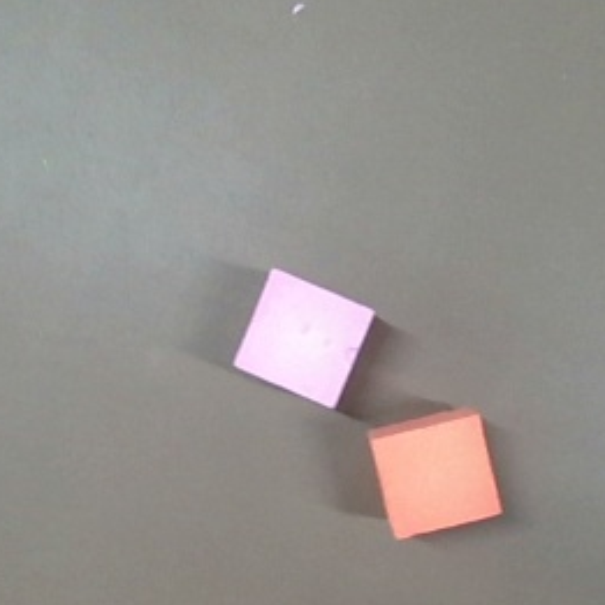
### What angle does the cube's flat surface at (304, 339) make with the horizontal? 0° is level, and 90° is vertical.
1 degree

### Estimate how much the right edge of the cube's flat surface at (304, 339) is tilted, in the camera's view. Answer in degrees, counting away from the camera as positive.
-3

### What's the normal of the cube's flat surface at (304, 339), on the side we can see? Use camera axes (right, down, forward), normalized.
[-0.05, -0.05, -1.00]

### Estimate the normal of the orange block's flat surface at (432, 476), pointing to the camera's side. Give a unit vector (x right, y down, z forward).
[-0.05, -0.06, -1.00]

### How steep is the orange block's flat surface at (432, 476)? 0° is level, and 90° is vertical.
1 degree

